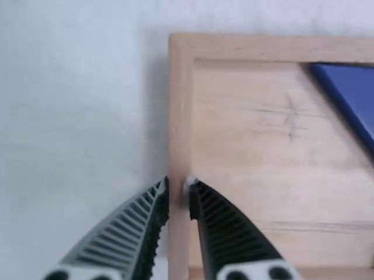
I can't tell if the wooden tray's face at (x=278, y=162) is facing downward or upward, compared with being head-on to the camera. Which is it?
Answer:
down
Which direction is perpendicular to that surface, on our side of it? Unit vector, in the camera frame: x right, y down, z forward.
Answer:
(0.02, 0.23, -0.97)
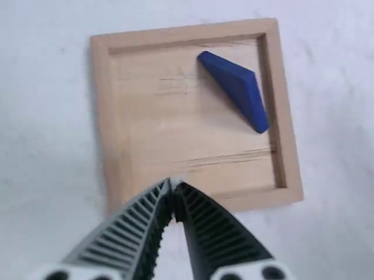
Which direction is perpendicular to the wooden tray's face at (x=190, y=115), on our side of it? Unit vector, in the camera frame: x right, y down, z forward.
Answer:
(0.08, -0.08, -0.99)
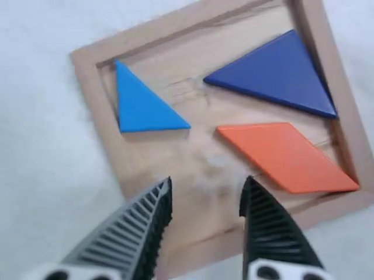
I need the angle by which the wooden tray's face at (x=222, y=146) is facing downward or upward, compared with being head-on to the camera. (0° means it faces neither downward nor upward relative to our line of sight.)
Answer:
5° down
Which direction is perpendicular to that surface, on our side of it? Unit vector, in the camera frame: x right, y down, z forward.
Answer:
(-0.07, 0.07, -0.99)
